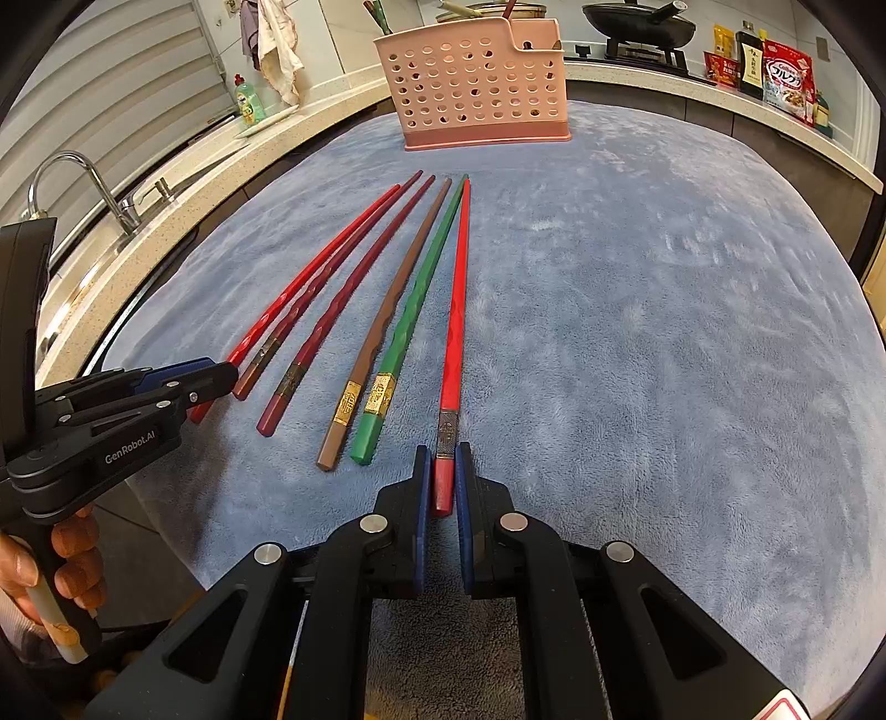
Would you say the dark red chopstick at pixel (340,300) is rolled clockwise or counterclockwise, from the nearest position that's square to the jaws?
CW.
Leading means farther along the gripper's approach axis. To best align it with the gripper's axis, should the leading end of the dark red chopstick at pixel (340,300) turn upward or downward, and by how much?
Turn it down by 44°.
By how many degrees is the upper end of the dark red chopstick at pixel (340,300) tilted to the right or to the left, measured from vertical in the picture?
Right by 34°.
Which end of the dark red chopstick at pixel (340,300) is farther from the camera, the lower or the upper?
Upper.
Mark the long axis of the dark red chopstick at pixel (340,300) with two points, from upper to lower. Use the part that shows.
(434,175) and (262,434)
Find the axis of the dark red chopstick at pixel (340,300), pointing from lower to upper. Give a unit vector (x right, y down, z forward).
x=0.31, y=-0.80, z=0.52
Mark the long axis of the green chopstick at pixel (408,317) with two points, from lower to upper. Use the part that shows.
(357,463) and (467,175)
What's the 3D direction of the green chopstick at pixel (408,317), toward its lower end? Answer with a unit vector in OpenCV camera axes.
x=-0.21, y=0.79, z=-0.57
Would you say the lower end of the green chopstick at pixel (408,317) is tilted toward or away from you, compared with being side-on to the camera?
Toward.
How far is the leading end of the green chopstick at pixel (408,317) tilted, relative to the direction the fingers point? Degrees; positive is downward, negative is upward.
-42
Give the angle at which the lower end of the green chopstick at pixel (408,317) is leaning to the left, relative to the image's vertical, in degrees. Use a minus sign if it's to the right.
21
